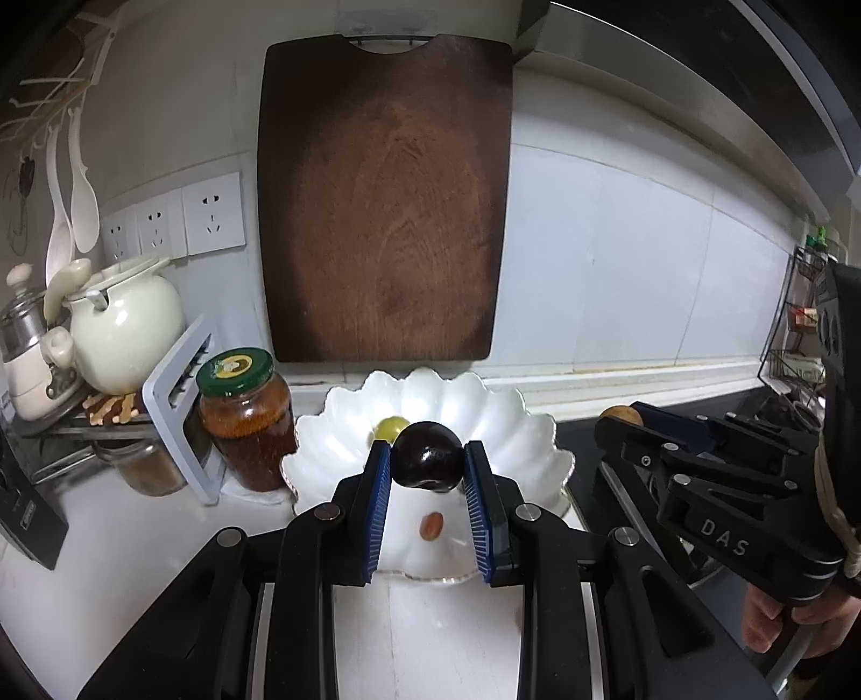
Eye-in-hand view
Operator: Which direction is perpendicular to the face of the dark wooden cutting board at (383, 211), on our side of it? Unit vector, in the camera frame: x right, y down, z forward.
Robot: [0.11, 0.45, -0.89]
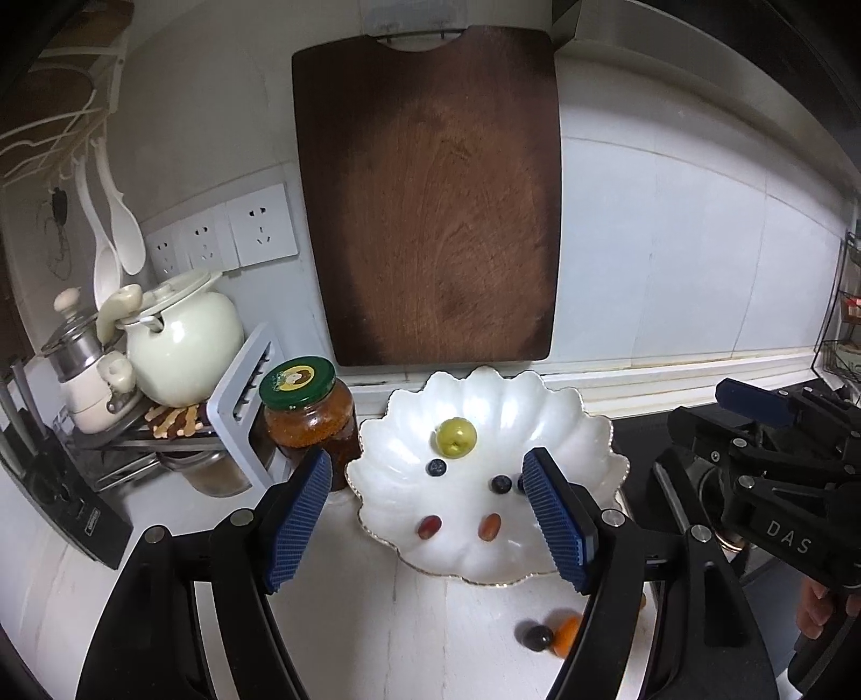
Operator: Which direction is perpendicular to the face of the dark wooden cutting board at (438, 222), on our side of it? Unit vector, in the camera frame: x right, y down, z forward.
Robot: [-0.04, 0.51, -0.86]
